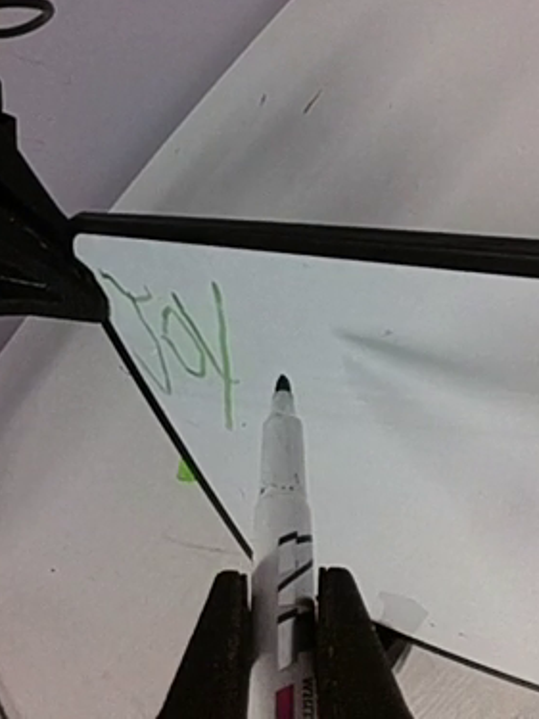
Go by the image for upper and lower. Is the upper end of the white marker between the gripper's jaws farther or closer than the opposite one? Farther.
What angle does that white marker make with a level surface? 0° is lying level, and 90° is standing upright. 25°.
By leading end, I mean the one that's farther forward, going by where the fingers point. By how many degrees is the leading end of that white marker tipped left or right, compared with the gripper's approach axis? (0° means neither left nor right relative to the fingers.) 0°.
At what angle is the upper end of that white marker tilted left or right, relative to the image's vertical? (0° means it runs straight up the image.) 0°.
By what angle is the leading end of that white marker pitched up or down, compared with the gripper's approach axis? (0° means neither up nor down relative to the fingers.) 5° down.
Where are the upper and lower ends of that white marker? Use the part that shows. (283, 376) and (284, 718)
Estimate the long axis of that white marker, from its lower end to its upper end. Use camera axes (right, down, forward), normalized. (0.02, -0.50, 0.87)
